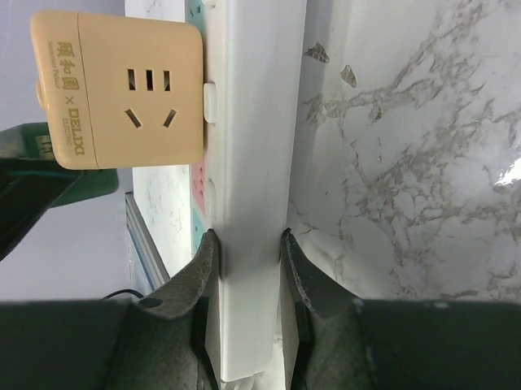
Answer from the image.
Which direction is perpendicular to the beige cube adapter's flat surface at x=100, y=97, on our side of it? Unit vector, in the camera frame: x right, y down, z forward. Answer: x=0.32, y=0.35, z=-0.88
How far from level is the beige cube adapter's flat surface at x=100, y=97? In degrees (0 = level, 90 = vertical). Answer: 76 deg
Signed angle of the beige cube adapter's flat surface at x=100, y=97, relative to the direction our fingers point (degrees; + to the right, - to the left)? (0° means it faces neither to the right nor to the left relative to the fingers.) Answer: 20
